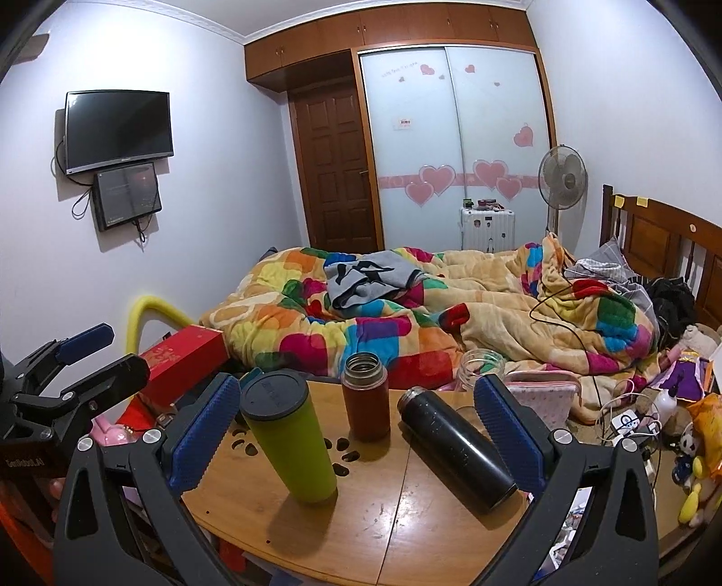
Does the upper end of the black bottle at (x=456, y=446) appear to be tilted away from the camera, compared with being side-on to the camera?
Yes
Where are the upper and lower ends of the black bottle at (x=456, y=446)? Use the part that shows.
(x=406, y=392) and (x=506, y=498)
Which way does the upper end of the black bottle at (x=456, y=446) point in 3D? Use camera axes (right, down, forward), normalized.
(-0.41, -0.33, 0.85)
